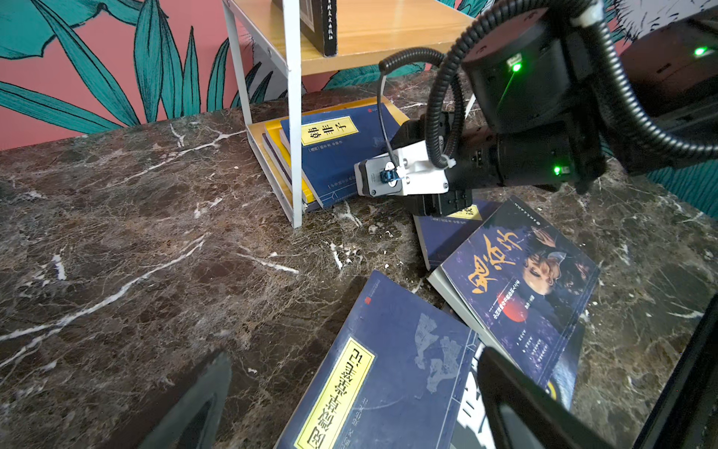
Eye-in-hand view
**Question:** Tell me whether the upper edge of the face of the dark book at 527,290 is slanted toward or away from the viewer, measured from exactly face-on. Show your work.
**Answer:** Normal (right, down, forward): (0.23, -0.52, -0.82)
Result: Away.

